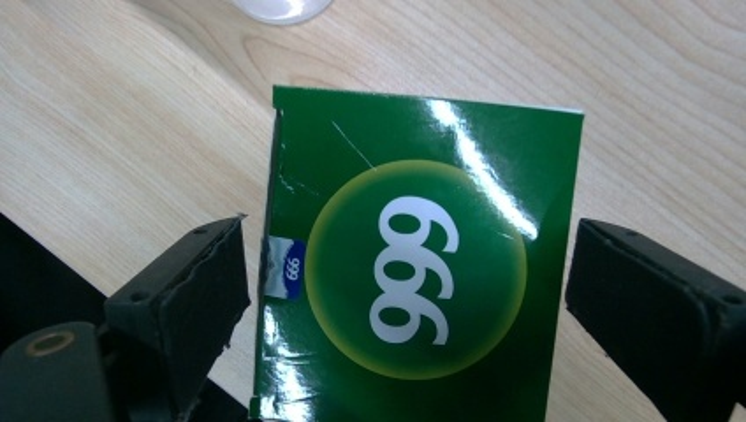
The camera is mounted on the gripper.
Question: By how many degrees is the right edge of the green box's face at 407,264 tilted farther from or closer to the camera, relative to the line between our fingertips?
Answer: Closer to the camera by 3°

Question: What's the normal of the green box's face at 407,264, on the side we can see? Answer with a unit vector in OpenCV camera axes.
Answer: (-0.05, 0.05, -1.00)

